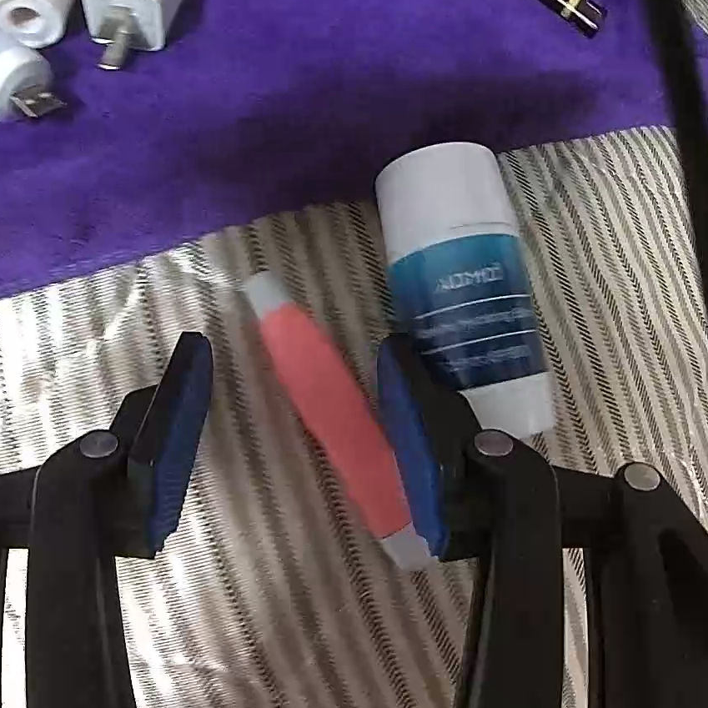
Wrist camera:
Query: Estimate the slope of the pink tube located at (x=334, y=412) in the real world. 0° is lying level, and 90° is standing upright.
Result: 3°
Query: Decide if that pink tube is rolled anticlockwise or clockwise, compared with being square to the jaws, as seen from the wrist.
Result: anticlockwise
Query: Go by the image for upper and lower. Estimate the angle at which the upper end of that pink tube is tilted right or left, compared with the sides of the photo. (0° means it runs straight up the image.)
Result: 29° left
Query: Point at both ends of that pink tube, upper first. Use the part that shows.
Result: (x=260, y=272) and (x=411, y=549)
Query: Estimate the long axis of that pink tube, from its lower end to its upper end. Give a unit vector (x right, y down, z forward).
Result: x=-0.48, y=-0.87, z=0.05
